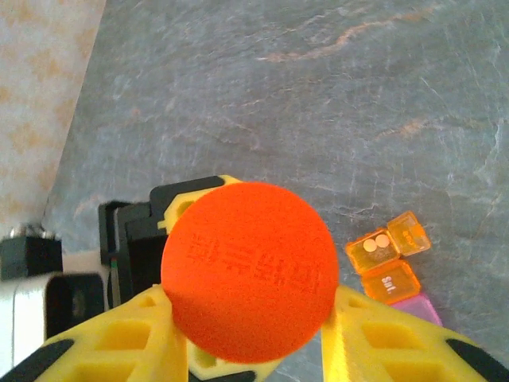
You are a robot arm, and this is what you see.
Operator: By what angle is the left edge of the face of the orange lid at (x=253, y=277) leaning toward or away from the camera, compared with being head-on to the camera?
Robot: 1° toward the camera
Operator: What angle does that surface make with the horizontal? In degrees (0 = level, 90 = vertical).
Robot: 34°
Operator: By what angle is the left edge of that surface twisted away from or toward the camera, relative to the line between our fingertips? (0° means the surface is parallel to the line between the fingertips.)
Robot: 2° toward the camera
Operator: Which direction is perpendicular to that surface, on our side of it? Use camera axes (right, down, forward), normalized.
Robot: [0.02, -0.23, -0.97]
